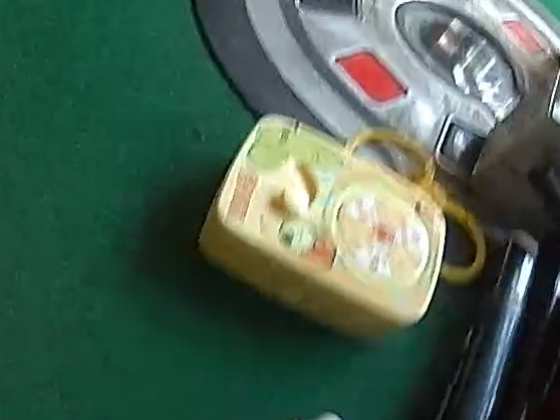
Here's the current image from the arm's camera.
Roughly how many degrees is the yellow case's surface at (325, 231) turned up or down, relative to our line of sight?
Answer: Up by 31°
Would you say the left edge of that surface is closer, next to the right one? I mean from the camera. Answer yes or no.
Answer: Yes
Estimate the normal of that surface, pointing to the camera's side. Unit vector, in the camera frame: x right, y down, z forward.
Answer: (0.35, -0.50, -0.79)
